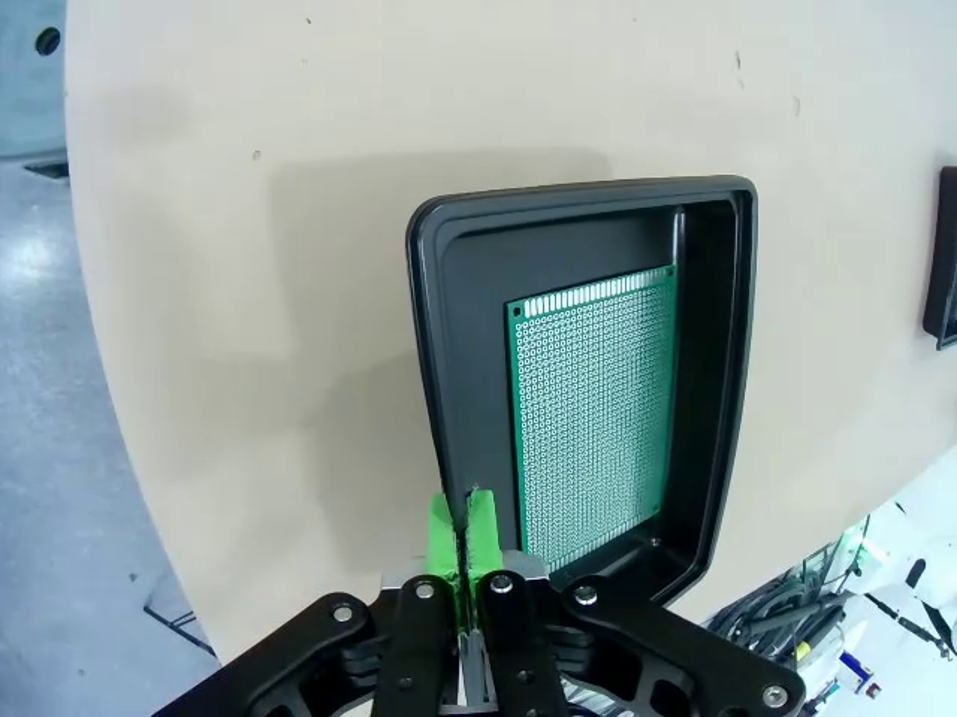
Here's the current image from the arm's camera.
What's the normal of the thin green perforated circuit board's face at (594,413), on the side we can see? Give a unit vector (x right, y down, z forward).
(0.49, 0.31, -0.81)

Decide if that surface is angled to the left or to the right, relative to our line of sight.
right

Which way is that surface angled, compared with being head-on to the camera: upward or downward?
down

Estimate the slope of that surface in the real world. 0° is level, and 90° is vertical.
8°

